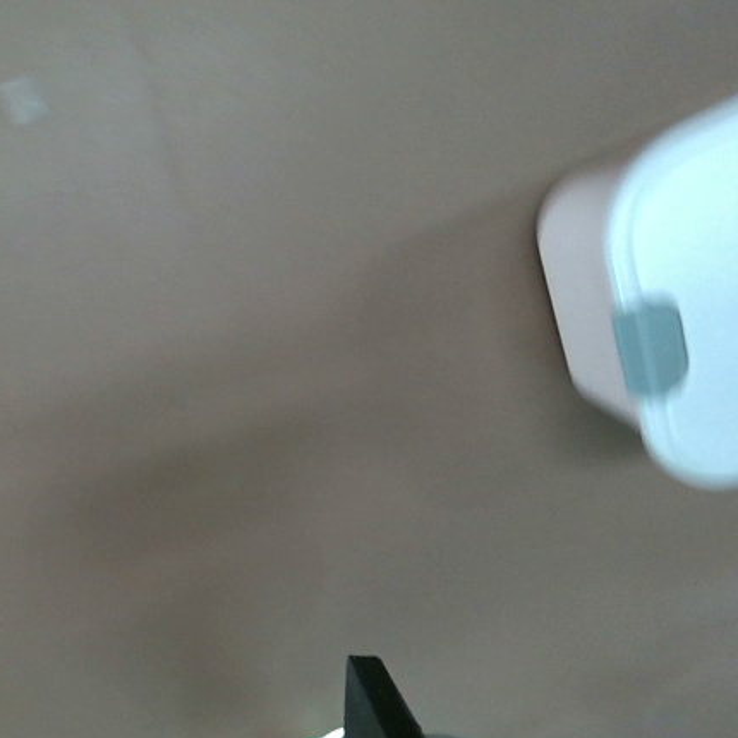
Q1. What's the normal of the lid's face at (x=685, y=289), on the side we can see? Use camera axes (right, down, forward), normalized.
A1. (0.30, 0.22, -0.93)

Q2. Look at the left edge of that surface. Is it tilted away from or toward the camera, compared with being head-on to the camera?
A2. toward

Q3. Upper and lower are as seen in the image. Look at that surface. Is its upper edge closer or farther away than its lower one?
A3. closer

